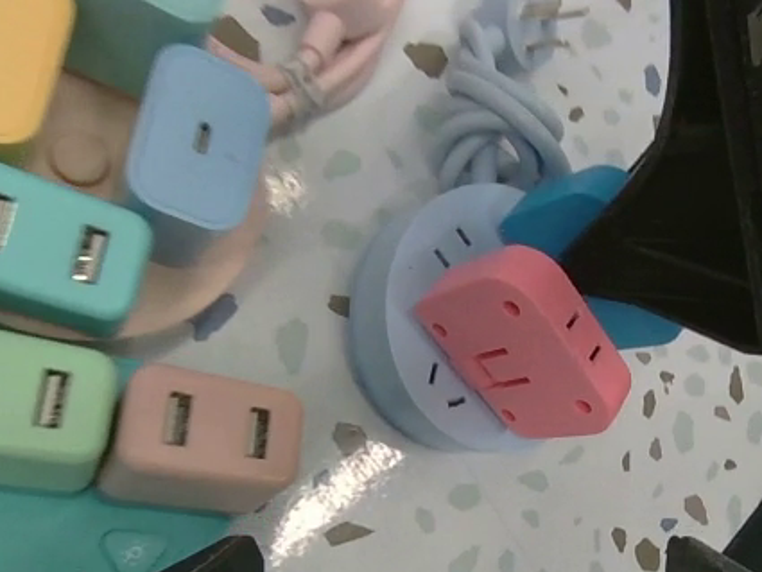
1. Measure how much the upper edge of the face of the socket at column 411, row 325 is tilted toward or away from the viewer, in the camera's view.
5 degrees away from the viewer
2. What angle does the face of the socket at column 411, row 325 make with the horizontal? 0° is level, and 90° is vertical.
7 degrees
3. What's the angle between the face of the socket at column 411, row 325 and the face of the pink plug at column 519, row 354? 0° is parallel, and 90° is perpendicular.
84 degrees
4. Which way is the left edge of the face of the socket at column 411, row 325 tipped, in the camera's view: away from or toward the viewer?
Toward the viewer
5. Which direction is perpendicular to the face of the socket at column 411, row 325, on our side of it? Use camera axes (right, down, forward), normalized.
[0.46, -0.13, -0.88]
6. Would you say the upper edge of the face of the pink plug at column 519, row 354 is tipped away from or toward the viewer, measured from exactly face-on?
Toward the viewer
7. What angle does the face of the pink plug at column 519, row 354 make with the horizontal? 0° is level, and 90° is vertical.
85 degrees
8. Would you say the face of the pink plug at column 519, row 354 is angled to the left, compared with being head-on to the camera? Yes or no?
Yes
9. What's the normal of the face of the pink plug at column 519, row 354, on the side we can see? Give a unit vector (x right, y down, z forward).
[-0.58, 0.63, -0.51]
